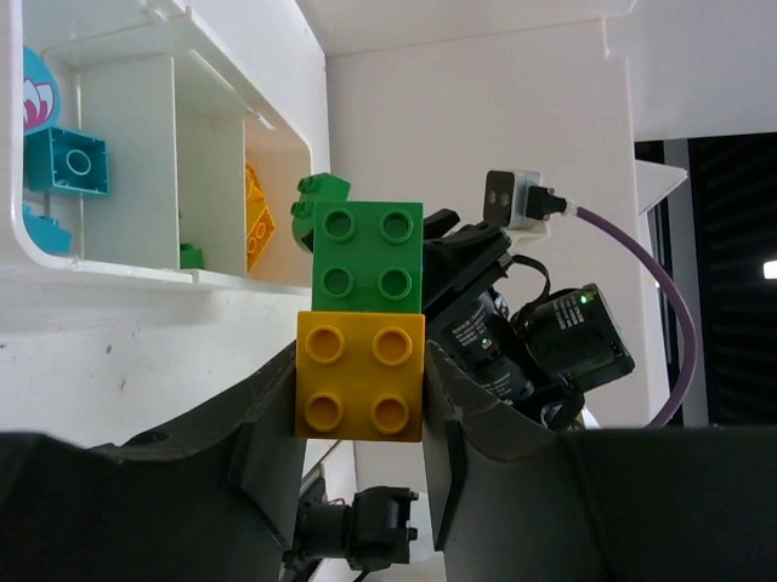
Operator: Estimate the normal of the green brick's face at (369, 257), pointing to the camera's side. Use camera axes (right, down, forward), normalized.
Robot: [-0.01, -0.08, -1.00]
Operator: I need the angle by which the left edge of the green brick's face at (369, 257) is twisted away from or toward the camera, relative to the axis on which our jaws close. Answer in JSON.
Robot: {"direction": "none", "degrees": 0}
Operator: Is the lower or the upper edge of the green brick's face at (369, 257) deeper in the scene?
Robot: Upper.
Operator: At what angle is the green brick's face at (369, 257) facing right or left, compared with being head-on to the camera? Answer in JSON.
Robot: {"direction": "left", "degrees": 3}
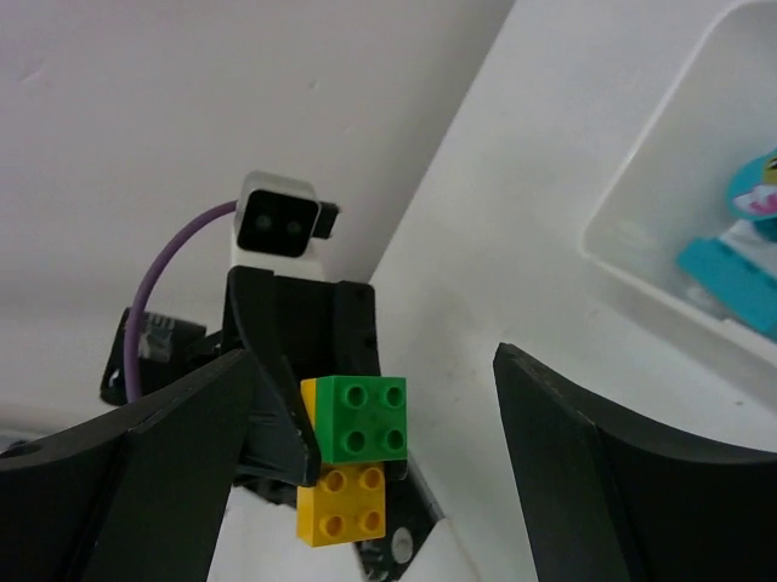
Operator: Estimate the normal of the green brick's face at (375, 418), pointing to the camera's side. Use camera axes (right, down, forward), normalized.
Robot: [0.35, -0.11, -0.93]
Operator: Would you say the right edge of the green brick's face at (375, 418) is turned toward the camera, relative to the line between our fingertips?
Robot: No.
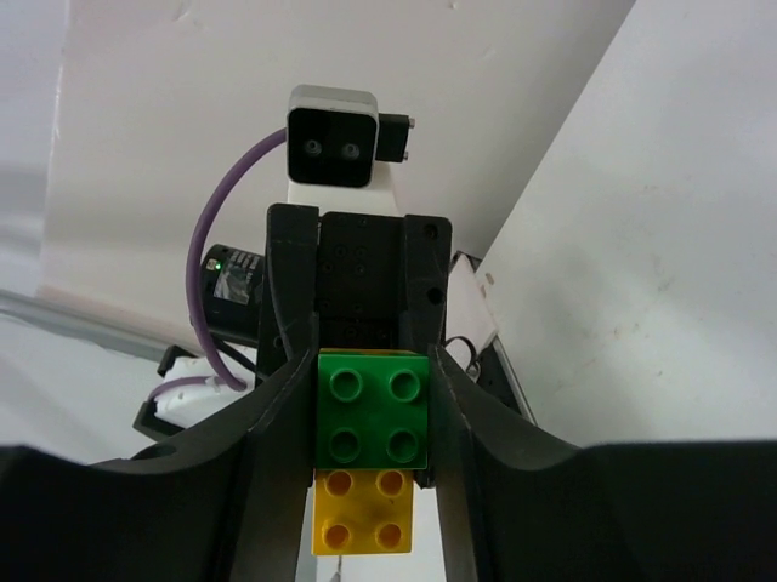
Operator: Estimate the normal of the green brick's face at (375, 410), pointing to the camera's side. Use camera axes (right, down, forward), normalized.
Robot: [0.10, -0.12, -0.99]
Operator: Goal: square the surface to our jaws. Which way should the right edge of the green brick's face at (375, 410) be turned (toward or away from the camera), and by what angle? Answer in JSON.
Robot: {"turn": "toward", "degrees": 7}
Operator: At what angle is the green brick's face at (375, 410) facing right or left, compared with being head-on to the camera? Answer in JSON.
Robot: {"direction": "right", "degrees": 4}
